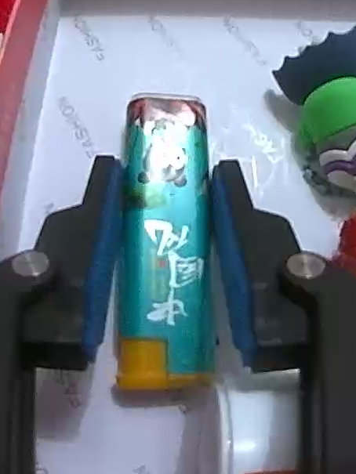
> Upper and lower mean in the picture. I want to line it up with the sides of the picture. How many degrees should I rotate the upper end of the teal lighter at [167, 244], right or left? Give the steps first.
Ends: upper [170, 95]; lower [163, 391]
Result: turn it left by 1°
